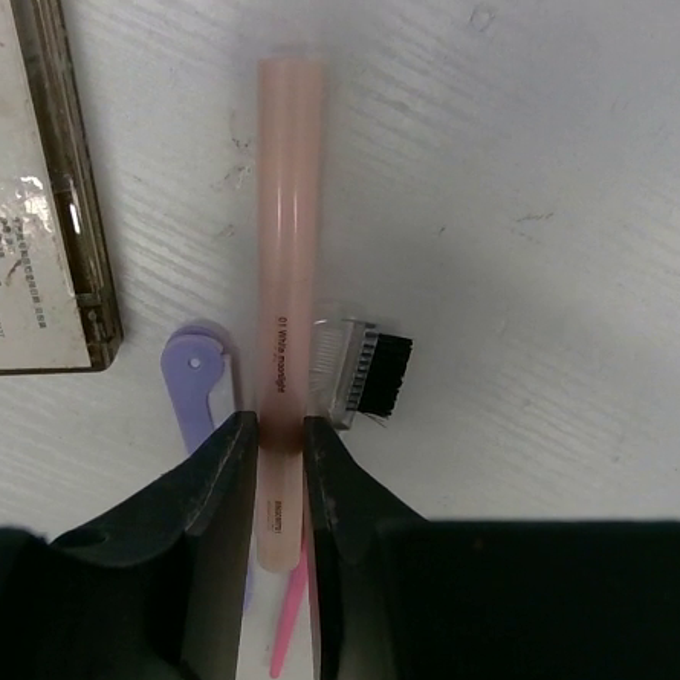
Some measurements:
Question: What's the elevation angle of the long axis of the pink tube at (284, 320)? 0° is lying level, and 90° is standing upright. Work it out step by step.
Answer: Ends: upper (293, 58); lower (276, 570)
Axis, lower to upper (right, down, forward): x=0.07, y=-0.92, z=-0.39
Up: x=0.06, y=0.43, z=-0.90
Result: 2 degrees

